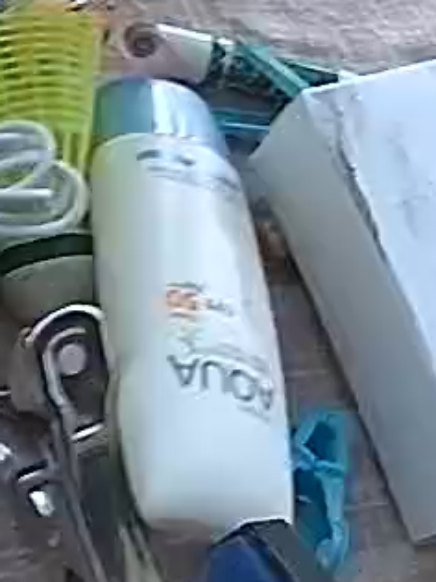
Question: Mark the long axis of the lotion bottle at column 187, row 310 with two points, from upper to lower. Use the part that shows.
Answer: column 143, row 74 and column 219, row 549

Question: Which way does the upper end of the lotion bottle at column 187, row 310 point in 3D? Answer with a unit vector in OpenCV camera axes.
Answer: [-0.15, -0.74, 0.65]

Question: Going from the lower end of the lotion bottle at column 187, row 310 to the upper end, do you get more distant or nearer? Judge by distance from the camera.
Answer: more distant

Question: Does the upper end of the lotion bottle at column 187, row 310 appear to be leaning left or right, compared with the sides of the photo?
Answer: left

